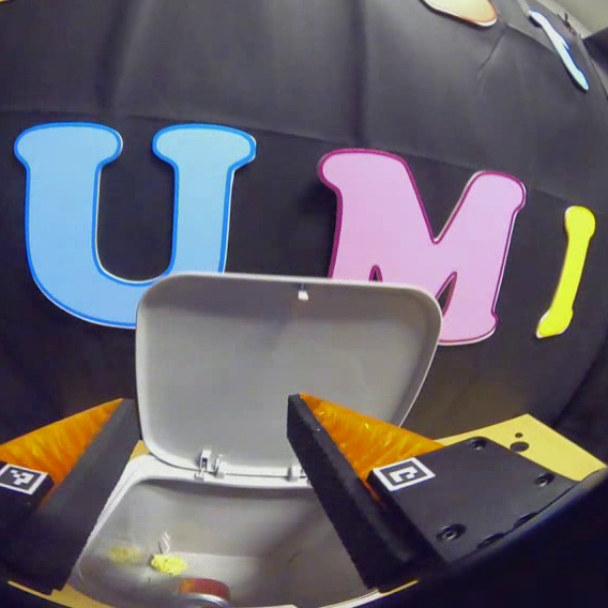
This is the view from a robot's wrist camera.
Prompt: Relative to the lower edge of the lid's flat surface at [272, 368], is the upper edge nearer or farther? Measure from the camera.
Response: Nearer

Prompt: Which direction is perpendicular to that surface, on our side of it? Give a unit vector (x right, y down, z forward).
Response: (0.16, 0.39, -0.91)

